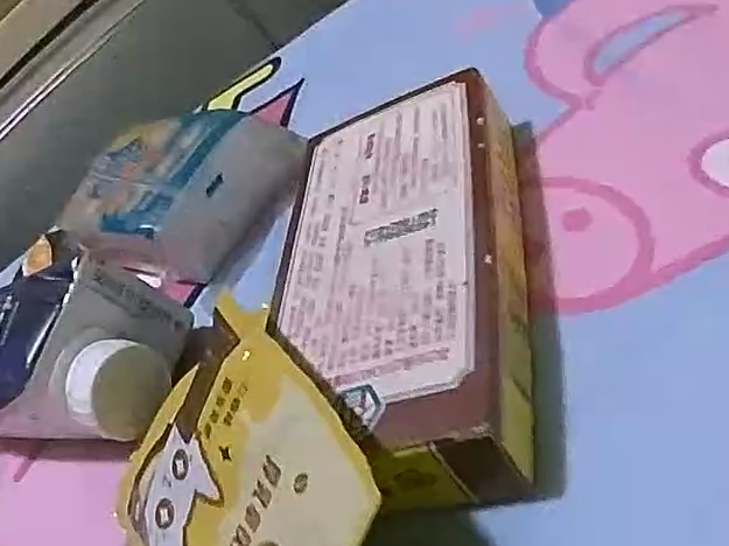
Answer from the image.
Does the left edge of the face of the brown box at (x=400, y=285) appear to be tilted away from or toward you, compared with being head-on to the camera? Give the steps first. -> Normal (right, down, forward): [-0.52, -0.62, -0.58]
Result: away
